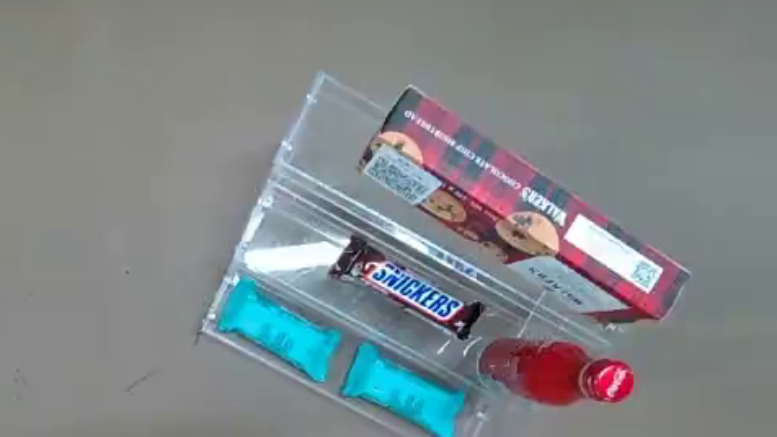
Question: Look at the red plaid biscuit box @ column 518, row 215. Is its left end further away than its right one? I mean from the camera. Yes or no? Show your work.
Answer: Ends: left column 381, row 126; right column 667, row 313
Axis, right to left (right, down, forward): (-0.84, -0.54, -0.09)
Result: No.

